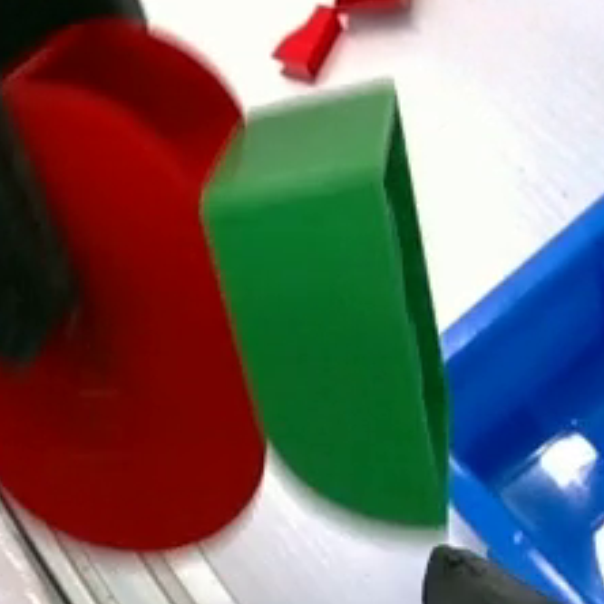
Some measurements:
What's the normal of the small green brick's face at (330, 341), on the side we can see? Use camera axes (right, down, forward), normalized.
x=-0.11, y=0.45, z=-0.89
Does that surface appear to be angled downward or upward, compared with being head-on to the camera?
Downward.
